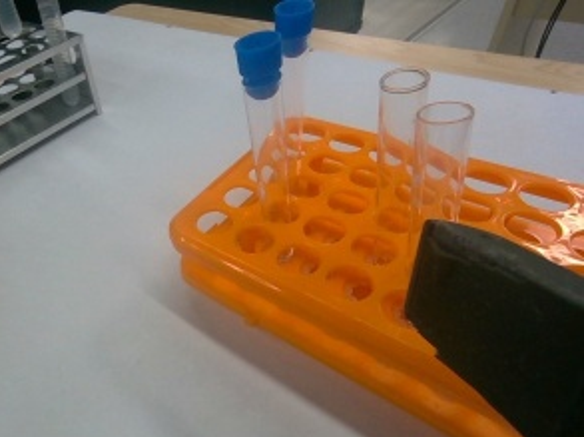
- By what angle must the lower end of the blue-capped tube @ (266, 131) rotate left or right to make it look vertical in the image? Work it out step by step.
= Ends: lower (278, 222); upper (254, 32)
Result: turn it left by 7°
